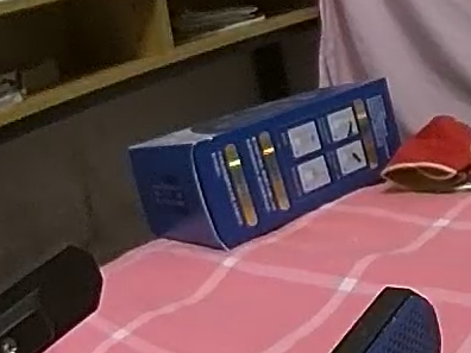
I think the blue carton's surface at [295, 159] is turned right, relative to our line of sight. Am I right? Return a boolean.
True
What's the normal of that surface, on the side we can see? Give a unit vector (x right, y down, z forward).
(0.45, -0.02, -0.89)
